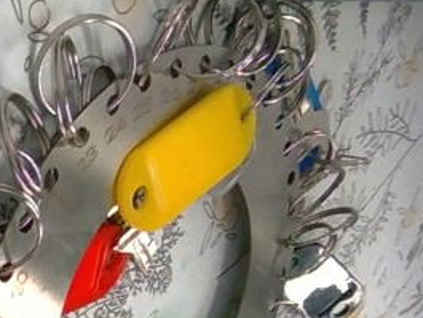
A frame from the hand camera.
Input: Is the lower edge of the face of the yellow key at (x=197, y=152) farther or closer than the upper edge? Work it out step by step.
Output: Normal (right, down, forward): [0.80, 0.13, -0.58]
Result: farther
